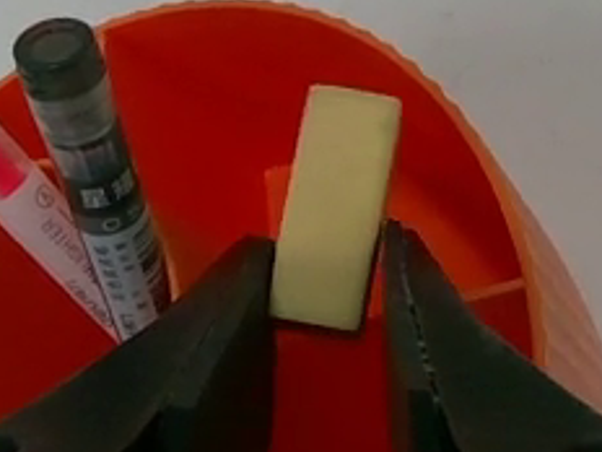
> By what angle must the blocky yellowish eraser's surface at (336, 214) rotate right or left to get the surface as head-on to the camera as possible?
Turn it 4 degrees right
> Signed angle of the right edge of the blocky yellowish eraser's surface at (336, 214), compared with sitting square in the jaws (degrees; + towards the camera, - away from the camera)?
2
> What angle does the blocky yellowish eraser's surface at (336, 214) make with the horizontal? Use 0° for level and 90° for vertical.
26 degrees
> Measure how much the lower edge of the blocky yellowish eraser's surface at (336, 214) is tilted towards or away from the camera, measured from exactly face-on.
7 degrees towards
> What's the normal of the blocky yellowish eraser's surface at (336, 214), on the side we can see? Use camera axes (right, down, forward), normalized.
[-0.10, -0.11, -0.99]
